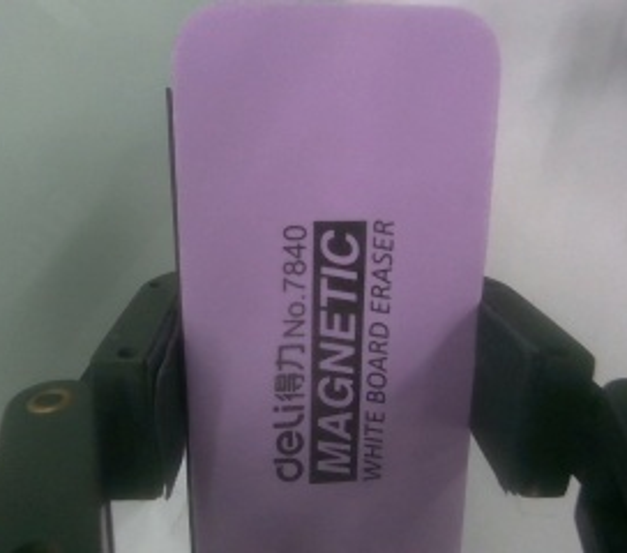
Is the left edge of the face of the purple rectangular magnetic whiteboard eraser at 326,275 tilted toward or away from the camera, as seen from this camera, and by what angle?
10 degrees toward

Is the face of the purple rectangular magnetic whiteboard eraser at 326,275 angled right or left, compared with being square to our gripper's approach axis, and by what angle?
4 degrees right

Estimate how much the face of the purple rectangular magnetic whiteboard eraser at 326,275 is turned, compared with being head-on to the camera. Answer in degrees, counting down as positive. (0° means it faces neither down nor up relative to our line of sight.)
10

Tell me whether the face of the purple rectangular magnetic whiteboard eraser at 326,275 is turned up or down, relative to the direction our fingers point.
up

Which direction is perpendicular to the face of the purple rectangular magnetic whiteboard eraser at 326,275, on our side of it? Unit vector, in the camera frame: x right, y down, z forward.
x=0.14, y=0.18, z=-0.97

